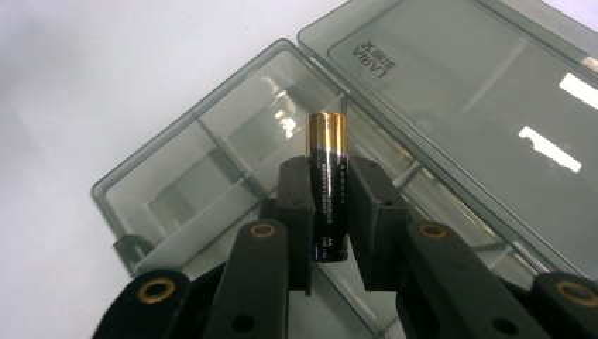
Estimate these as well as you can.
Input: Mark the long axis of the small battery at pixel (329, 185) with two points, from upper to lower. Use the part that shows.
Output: (327, 112) and (332, 260)
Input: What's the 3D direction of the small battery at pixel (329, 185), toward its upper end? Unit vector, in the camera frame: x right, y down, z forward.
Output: (-0.02, -0.99, 0.16)
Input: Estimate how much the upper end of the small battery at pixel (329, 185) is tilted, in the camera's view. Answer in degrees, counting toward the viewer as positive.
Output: -6
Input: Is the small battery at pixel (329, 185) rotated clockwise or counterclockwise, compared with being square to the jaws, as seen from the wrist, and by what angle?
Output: 1° counterclockwise.
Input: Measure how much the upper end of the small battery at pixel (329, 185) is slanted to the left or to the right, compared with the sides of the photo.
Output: 2° to the left.
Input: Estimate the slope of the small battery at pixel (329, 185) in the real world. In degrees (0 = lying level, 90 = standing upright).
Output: 8°.
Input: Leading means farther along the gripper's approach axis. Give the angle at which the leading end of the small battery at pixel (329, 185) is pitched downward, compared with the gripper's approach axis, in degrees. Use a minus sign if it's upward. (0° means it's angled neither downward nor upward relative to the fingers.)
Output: -63
